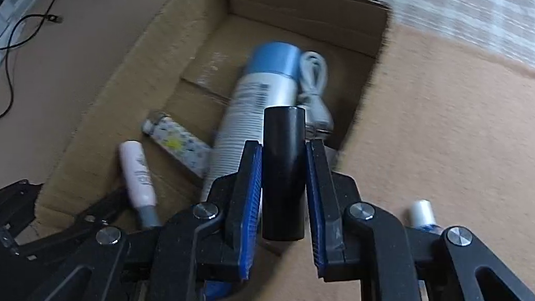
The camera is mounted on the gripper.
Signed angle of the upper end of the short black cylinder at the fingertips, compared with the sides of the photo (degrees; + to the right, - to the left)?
0
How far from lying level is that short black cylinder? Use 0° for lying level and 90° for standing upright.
17 degrees.
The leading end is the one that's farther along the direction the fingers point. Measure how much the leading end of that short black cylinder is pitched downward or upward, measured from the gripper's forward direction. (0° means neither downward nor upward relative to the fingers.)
60 degrees upward.
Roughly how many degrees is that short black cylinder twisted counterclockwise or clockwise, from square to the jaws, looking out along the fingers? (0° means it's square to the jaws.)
0 degrees.
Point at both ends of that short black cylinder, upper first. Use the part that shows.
(283, 106) and (283, 240)
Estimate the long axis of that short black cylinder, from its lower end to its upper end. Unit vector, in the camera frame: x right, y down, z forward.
[0.01, -1.00, 0.00]
